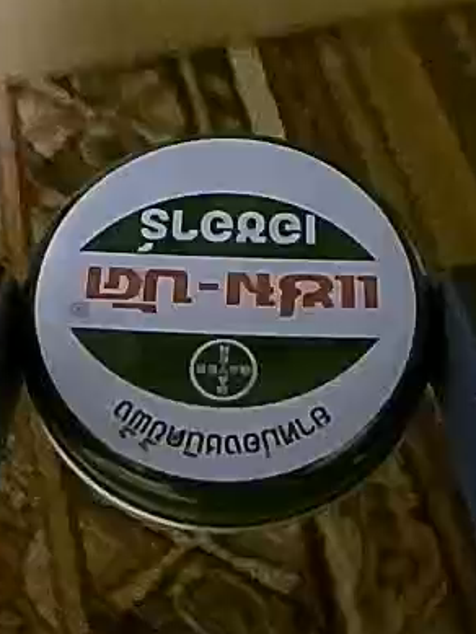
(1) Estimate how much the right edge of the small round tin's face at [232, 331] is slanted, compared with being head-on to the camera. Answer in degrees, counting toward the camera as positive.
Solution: 1
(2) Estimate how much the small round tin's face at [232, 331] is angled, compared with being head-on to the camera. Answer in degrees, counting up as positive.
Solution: 21
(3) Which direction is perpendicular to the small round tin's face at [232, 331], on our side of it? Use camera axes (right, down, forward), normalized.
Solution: [-0.02, -0.37, -0.93]
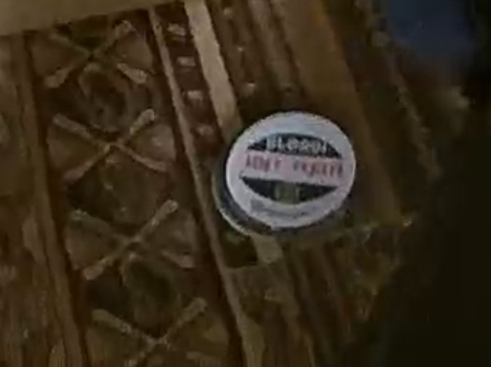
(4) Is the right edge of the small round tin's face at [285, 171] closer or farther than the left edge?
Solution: Farther.
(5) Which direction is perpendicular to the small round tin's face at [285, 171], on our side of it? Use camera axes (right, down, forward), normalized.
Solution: [0.14, -0.25, -0.96]
